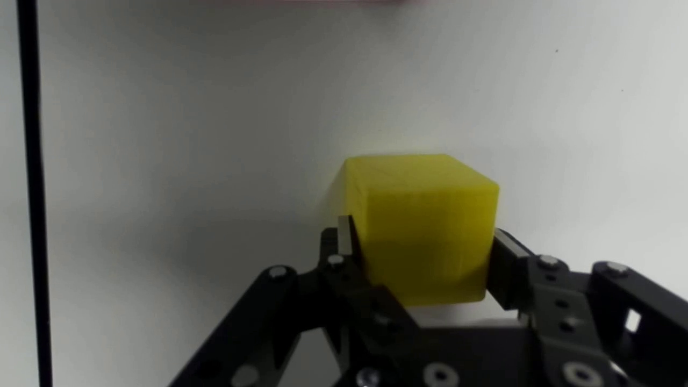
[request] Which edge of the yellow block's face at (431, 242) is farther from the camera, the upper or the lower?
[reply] the lower edge
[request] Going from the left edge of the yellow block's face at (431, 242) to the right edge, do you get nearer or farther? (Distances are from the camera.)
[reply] farther
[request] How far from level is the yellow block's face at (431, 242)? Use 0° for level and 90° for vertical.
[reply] 4 deg
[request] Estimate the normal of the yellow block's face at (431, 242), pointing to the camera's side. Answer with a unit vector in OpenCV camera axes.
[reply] x=0.10, y=0.34, z=-0.94
